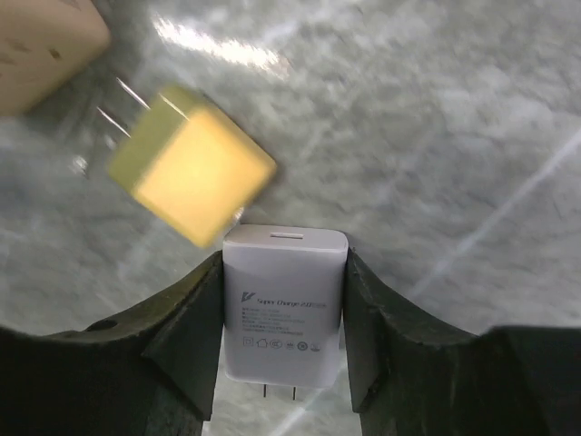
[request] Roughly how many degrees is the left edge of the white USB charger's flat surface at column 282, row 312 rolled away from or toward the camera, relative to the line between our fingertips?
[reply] away by 1 degree
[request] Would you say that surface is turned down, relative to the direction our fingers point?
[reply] no
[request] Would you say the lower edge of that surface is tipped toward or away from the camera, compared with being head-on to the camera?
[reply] away
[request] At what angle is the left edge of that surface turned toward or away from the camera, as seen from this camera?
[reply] away by 5 degrees
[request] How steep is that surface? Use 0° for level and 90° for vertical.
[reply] 3 degrees
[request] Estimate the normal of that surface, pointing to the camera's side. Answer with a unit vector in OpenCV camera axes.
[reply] [-0.06, 0.28, -0.96]
